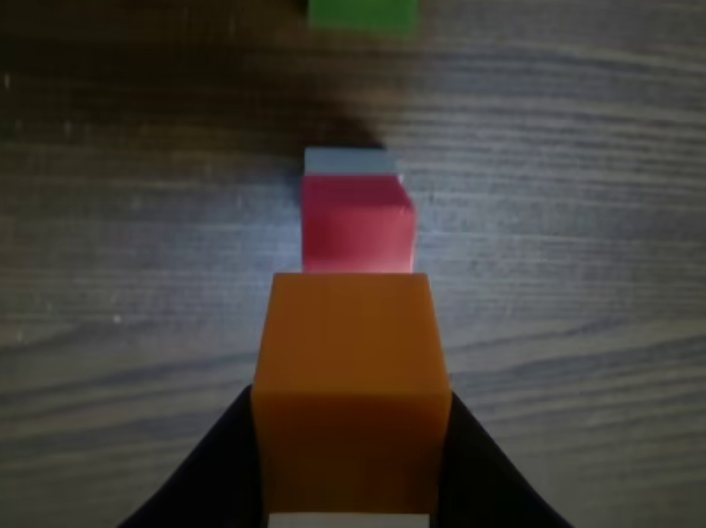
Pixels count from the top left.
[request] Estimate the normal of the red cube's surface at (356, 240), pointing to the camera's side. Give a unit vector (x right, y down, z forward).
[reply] (0.02, 0.40, -0.92)
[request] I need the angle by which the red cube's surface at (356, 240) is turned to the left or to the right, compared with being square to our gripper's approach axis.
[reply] 4 degrees to the right
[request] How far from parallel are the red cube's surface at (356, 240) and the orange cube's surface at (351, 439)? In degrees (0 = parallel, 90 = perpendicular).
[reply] 3 degrees
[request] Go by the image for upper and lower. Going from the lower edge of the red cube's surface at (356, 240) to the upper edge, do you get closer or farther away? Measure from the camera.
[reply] closer
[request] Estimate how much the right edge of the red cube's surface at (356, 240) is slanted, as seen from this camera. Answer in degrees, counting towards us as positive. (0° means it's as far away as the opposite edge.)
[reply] -2
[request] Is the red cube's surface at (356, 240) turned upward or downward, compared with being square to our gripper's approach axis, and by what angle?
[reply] 8 degrees upward
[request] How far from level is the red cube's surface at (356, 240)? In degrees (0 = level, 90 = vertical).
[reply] 5 degrees
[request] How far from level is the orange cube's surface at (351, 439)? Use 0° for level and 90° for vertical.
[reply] 5 degrees
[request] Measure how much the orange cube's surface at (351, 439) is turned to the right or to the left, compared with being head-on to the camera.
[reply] 1 degree to the right
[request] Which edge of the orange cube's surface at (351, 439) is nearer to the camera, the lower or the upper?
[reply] the upper edge
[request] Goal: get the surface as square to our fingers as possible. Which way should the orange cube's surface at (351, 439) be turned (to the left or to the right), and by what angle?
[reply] turn it 4 degrees to the left
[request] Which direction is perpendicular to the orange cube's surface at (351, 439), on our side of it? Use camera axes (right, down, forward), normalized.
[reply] (0.02, 0.44, -0.90)
